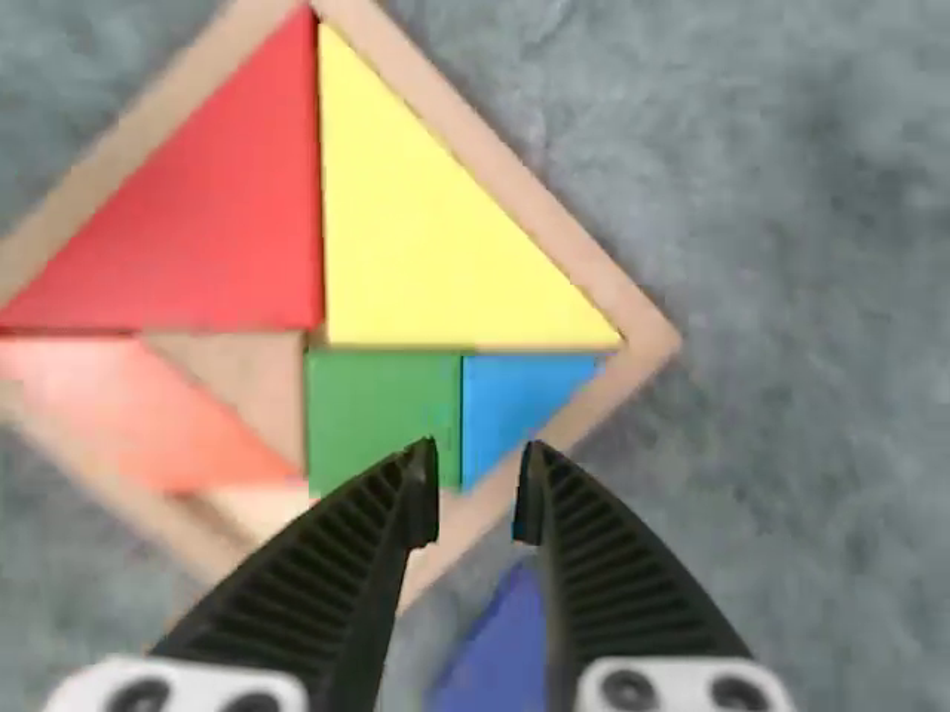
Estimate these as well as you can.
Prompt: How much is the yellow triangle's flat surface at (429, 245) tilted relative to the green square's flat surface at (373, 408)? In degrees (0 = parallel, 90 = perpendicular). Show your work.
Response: Normal (right, down, forward): x=0.11, y=0.19, z=-0.98
Other normal: x=0.10, y=0.18, z=-0.98
Result: 1 degree

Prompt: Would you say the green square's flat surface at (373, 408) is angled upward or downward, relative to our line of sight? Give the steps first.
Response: Normal (right, down, forward): x=0.10, y=0.18, z=-0.98
Result: downward

